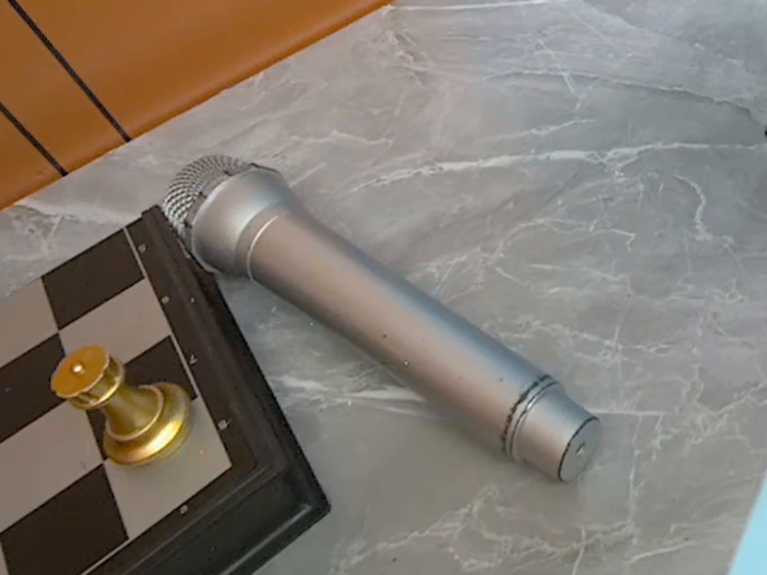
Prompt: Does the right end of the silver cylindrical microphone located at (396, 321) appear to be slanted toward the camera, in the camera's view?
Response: yep

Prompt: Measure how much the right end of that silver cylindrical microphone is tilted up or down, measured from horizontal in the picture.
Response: 35° down

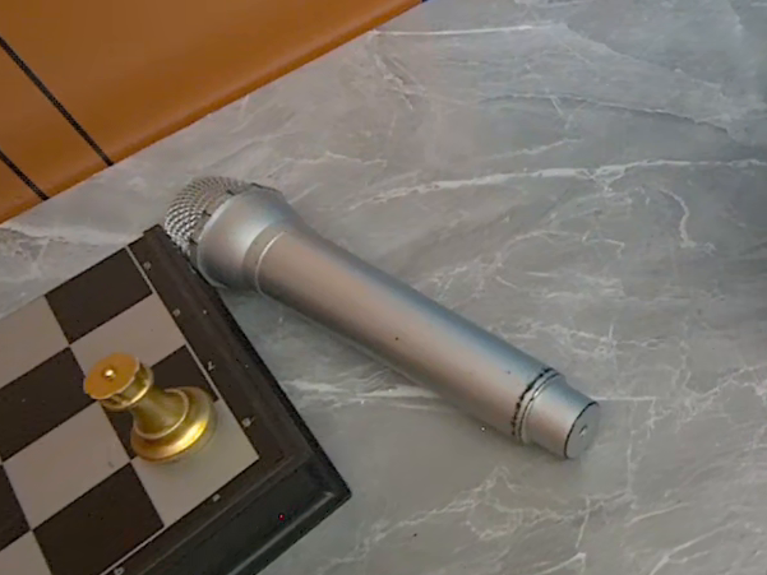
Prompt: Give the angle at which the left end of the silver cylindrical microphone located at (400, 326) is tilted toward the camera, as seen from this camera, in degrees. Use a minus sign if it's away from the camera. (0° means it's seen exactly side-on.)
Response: -36

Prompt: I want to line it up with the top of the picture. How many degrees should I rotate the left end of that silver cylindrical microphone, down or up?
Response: turn it 30° down

